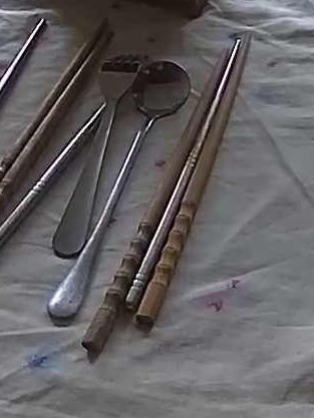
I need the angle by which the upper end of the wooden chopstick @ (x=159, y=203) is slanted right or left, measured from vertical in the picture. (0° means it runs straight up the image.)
25 degrees right.
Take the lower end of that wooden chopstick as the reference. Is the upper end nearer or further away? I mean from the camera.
Further away.
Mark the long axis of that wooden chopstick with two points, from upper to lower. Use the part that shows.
(x=228, y=45) and (x=85, y=355)
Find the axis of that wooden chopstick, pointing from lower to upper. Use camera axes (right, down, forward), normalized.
(0.30, -0.69, 0.66)
